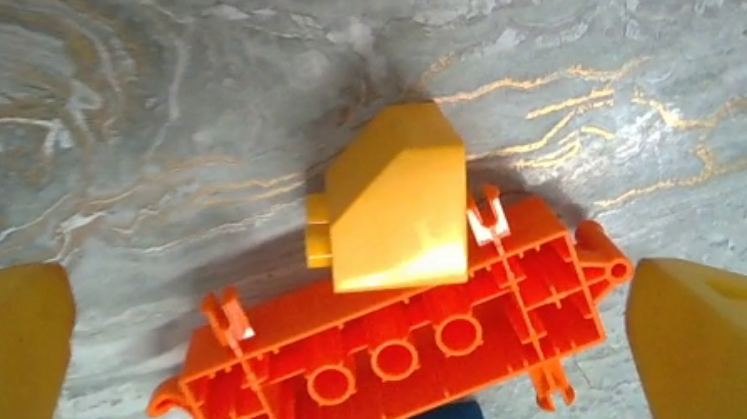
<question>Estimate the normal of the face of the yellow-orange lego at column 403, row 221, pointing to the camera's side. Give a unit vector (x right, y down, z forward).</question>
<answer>(0.07, 0.40, -0.91)</answer>
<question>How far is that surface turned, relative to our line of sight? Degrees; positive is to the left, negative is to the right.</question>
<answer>-7</answer>
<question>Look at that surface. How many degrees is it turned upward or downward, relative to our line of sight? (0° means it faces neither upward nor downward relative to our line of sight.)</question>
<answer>down by 24°</answer>
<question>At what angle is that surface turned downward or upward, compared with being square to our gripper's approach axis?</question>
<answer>up by 15°</answer>
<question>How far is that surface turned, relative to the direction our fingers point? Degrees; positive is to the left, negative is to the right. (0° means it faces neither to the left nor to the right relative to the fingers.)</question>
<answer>-2</answer>
